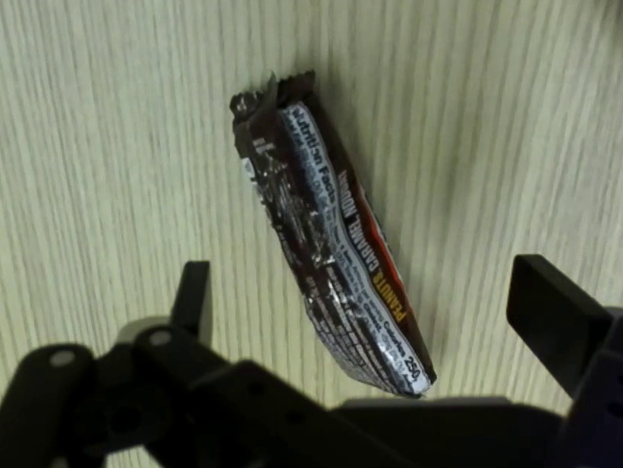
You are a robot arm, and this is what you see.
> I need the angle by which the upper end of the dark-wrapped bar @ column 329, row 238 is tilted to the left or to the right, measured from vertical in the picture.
left by 23°
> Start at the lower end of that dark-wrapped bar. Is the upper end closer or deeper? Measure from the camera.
closer
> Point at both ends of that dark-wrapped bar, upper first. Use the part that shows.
column 264, row 81 and column 399, row 404
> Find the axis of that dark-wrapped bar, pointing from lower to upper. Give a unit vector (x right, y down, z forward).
[-0.37, -0.88, -0.30]
